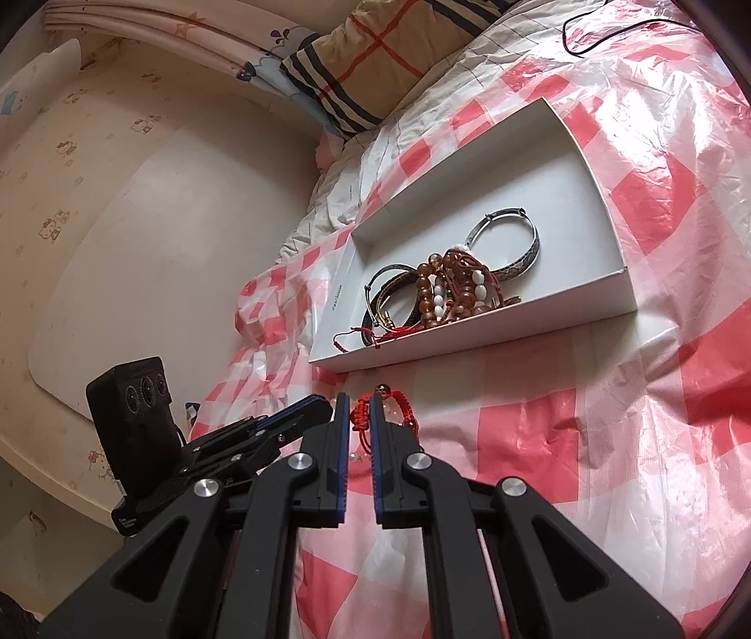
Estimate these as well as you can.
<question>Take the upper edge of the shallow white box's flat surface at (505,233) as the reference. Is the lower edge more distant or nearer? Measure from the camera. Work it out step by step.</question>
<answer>Normal (right, down, forward): (-0.78, -0.39, -0.48)
Result: nearer</answer>
